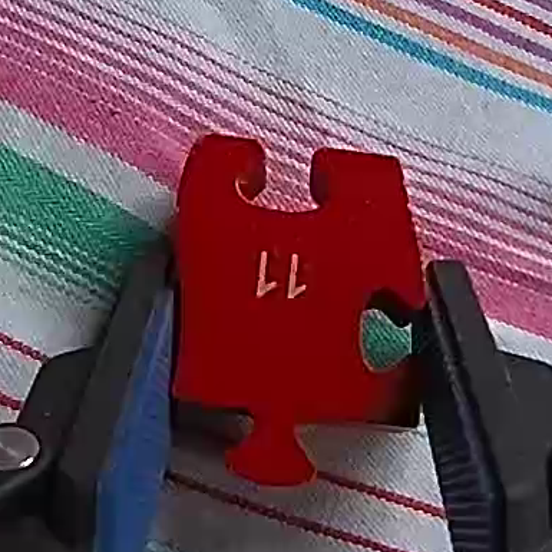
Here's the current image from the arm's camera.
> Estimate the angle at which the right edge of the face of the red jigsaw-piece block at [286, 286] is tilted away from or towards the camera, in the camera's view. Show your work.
Normal (right, down, forward): x=0.00, y=-0.27, z=-0.96
Result: 1 degree away
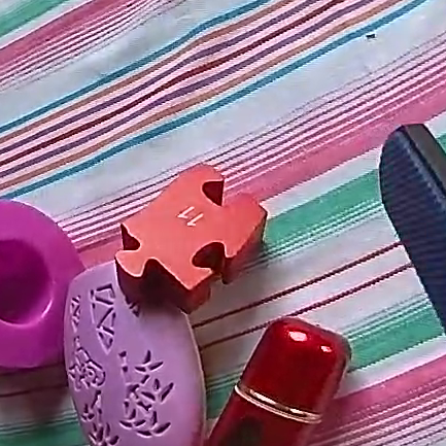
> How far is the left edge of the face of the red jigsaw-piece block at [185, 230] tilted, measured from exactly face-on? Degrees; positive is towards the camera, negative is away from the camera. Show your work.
Normal (right, down, forward): x=0.12, y=-0.59, z=-0.80
Result: 6
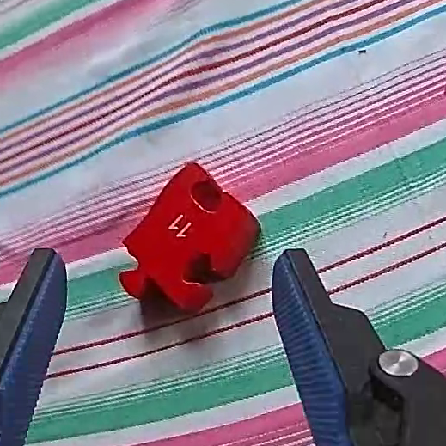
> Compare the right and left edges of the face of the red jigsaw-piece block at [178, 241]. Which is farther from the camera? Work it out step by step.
Normal (right, down, forward): x=-0.25, y=-0.27, z=-0.93
Result: left
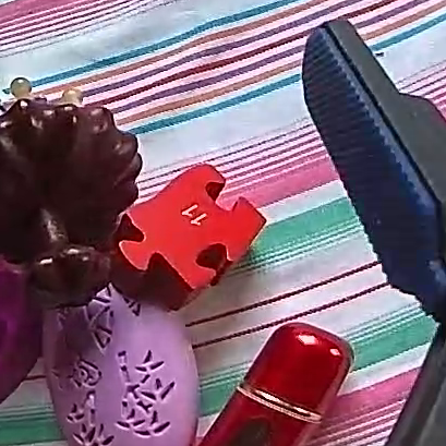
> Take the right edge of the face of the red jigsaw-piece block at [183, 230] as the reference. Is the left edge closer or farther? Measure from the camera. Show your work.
Normal (right, down, forward): x=0.33, y=-0.55, z=-0.76
Result: closer
